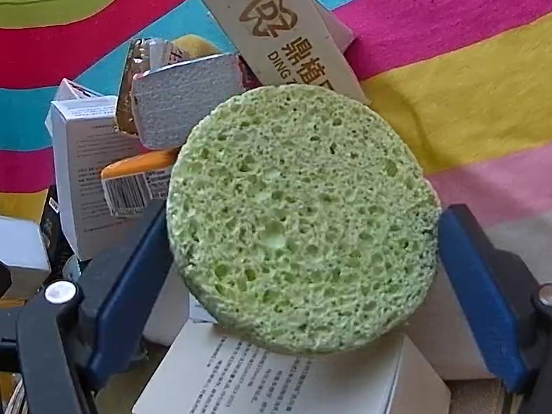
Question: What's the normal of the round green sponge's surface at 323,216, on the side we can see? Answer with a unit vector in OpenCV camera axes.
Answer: (0.18, -0.28, -0.94)

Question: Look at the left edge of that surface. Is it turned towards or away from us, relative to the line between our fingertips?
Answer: towards

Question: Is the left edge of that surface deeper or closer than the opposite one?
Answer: closer

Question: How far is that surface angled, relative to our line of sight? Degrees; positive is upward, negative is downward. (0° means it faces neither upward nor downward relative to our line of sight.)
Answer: 16

